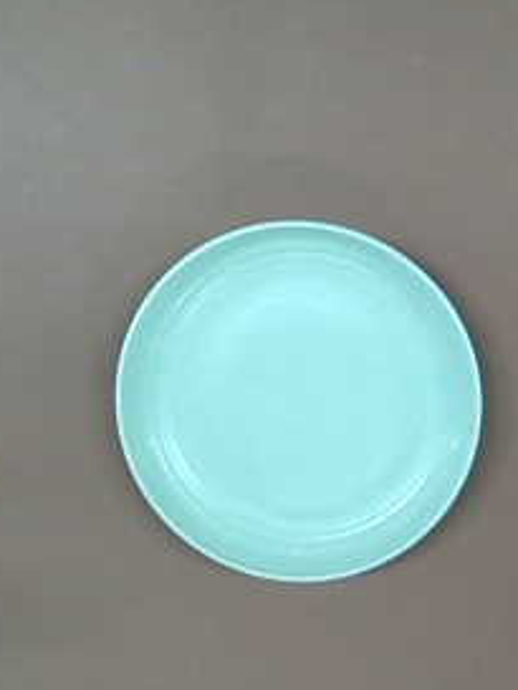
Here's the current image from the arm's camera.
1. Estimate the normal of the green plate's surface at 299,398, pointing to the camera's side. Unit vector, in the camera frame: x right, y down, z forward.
(-0.18, 0.11, -0.98)
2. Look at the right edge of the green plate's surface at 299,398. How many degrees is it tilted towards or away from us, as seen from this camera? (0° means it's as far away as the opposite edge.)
towards by 8°
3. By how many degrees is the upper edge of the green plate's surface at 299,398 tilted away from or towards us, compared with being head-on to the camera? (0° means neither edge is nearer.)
towards by 9°
